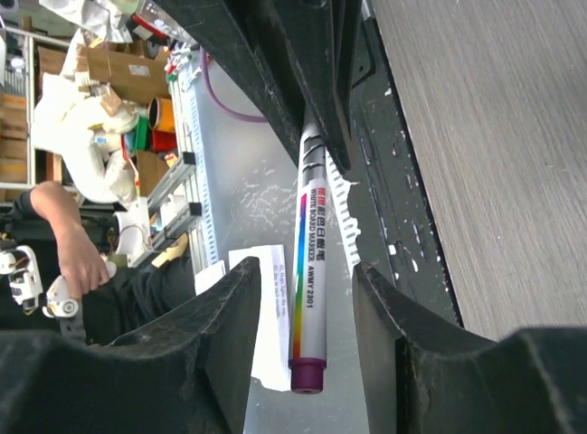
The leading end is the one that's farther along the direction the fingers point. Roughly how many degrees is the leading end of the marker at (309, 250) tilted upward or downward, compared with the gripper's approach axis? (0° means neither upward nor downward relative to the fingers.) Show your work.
Ends: upper (313, 112); lower (305, 393)
Axis, lower to upper (right, down, forward): x=0.04, y=-0.87, z=0.49
Fingers: x=0.03, y=-0.76, z=0.65
Result: upward by 11°

